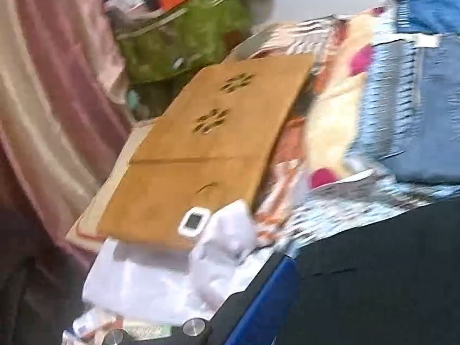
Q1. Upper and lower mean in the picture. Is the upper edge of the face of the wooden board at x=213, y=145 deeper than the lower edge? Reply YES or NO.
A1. YES

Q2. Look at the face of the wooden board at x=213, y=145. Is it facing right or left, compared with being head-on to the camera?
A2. Left.

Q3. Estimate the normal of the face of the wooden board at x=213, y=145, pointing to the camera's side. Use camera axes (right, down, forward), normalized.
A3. (-0.39, -0.69, -0.60)

